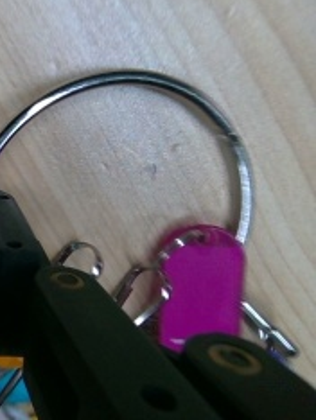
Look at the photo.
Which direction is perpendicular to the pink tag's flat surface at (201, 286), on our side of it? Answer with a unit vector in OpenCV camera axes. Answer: x=0.42, y=0.27, z=-0.87
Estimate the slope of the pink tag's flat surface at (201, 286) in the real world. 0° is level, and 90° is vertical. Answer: 9°
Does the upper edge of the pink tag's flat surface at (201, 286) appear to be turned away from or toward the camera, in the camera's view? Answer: Toward
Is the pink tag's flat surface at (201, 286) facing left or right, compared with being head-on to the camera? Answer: Right
